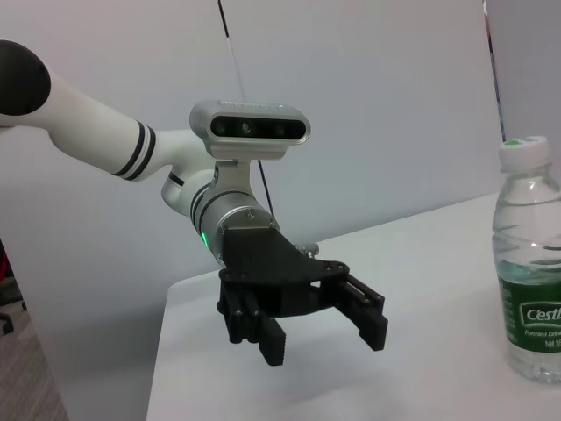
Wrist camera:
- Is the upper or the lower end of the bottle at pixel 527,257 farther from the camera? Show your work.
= Ends: lower 529,381; upper 525,137
Axis, upper to lower (right, down, forward): [0.08, 0.99, 0.14]
Result: Lower
